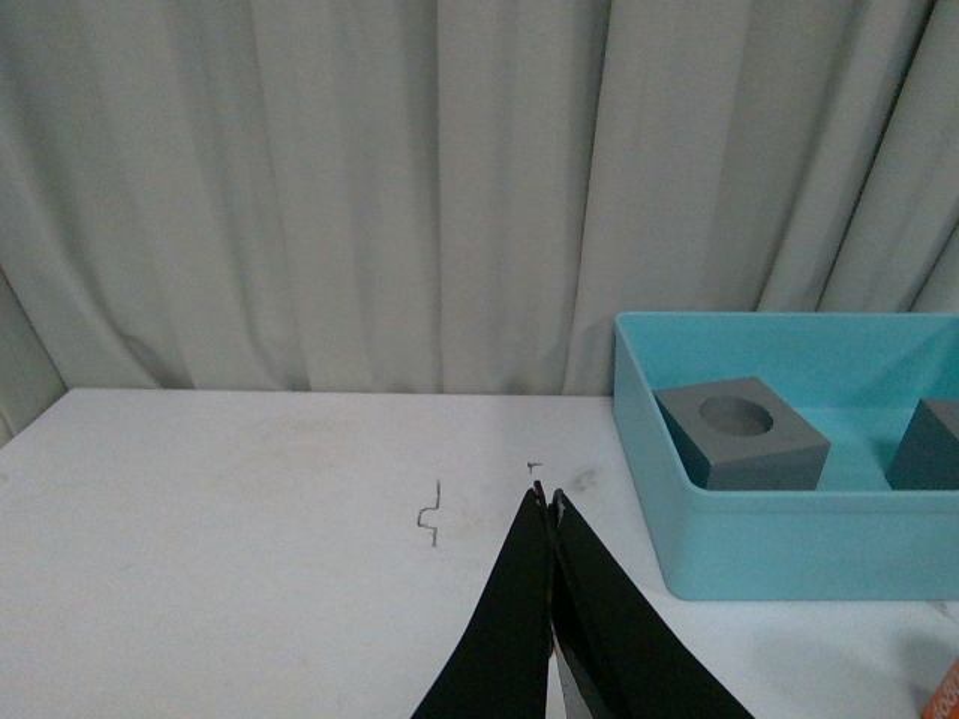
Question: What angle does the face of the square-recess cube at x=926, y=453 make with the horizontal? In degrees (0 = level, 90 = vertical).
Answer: 89°.

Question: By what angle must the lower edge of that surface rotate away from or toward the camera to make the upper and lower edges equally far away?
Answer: Turn it 2° away from the camera.

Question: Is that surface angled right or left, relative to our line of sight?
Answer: Left.

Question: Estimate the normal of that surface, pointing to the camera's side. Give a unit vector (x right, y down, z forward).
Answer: [-1.00, -0.04, 0.08]

